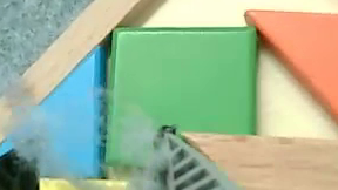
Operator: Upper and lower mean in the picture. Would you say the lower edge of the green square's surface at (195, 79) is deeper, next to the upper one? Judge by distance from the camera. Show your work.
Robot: Normal (right, down, forward): [-0.08, -0.17, -0.98]
Result: no
